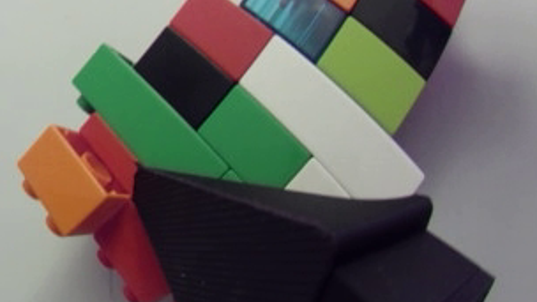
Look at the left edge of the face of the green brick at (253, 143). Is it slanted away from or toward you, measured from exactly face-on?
away

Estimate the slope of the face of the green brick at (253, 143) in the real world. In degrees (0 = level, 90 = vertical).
19°

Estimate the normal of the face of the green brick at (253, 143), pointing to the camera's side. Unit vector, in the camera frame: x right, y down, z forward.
x=-0.13, y=-0.09, z=-0.99

